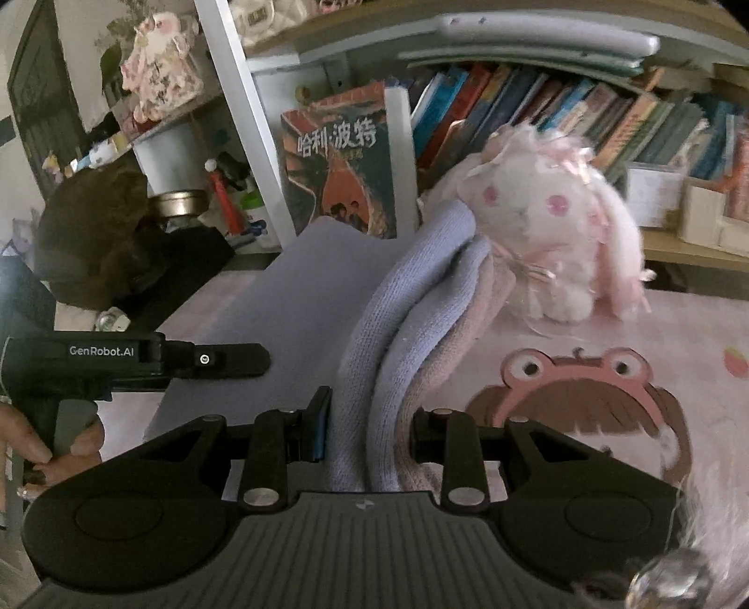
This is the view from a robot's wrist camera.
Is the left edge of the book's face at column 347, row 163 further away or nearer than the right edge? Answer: Further away
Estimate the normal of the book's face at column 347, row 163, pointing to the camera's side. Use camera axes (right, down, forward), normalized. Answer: x=-0.61, y=0.35, z=-0.71
